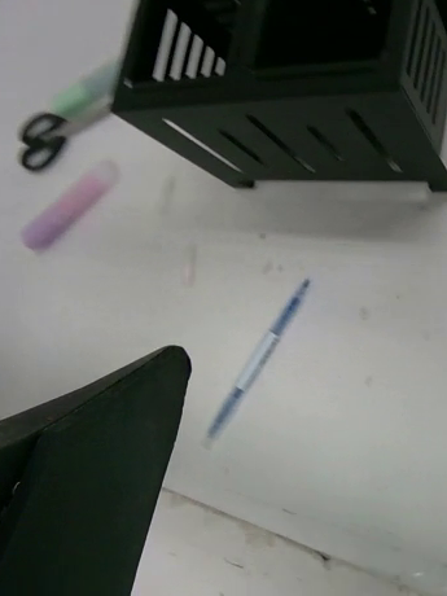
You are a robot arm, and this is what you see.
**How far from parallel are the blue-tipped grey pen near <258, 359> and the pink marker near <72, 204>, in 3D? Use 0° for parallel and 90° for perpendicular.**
21°

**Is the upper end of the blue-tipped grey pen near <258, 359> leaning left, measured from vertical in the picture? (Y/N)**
N

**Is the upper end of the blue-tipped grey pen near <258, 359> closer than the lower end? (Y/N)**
Y

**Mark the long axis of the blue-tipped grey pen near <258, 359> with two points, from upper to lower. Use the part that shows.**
<309, 280> and <205, 445>

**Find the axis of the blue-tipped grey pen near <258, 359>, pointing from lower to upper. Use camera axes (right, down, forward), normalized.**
[0.51, -0.84, -0.20]

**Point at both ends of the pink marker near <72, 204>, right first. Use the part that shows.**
<116, 165> and <26, 245>

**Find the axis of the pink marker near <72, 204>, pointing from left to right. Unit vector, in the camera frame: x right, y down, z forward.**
[0.73, -0.59, -0.34]

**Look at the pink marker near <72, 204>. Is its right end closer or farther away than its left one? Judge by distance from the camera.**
closer

